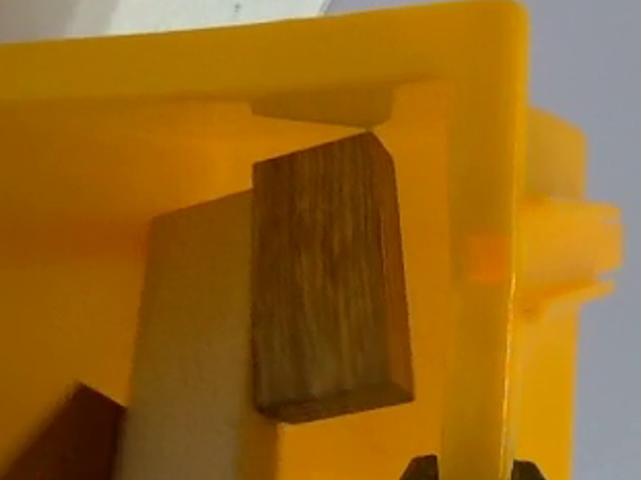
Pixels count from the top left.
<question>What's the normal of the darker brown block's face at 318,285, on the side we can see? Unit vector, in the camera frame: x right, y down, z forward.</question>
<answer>[-0.49, -0.22, -0.84]</answer>
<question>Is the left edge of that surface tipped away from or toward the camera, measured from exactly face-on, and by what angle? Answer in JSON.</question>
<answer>{"direction": "away", "degrees": 30}</answer>
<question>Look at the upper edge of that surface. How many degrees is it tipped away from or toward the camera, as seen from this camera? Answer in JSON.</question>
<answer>{"direction": "away", "degrees": 11}</answer>
